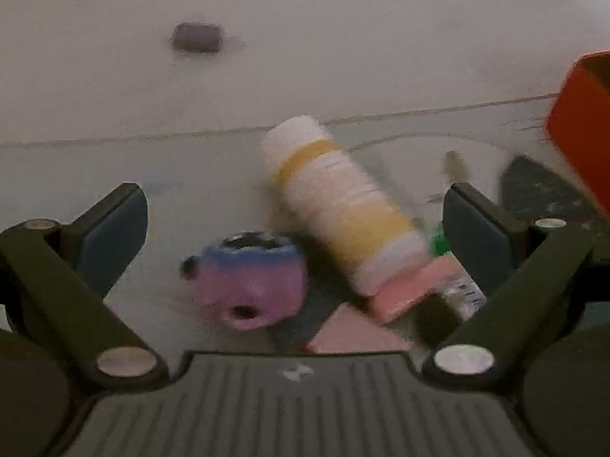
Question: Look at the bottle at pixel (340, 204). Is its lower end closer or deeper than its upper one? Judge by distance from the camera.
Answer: Closer

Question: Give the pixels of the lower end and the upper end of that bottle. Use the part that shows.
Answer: (407, 279) and (274, 127)

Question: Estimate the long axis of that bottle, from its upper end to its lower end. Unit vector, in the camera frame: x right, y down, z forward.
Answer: [0.57, 0.72, -0.39]

